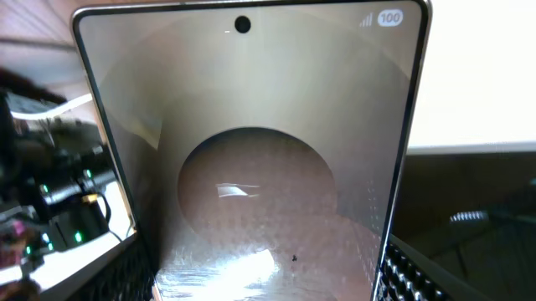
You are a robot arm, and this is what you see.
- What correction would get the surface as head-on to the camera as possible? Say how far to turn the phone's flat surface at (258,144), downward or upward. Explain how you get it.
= Normal (right, down, forward): [-0.06, 0.41, -0.91]
Result: Turn it upward by 23 deg
